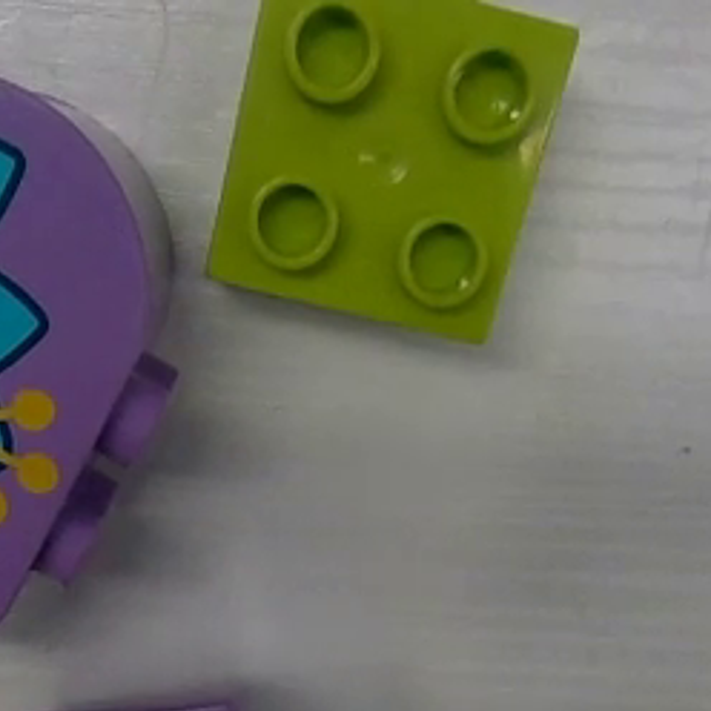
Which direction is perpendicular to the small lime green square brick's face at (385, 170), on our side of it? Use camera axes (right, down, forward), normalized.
(0.06, 0.15, -0.99)
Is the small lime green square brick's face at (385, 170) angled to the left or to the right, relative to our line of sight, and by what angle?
right by 5 degrees
